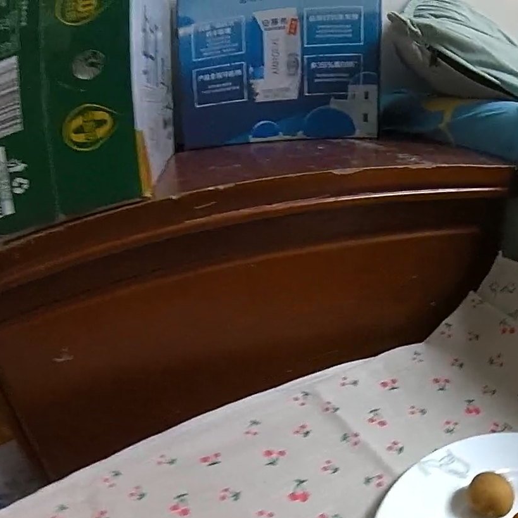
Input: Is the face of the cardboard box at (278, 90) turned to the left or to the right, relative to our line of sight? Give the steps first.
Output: Normal (right, down, forward): x=-0.23, y=0.35, z=-0.91
Result: Left.
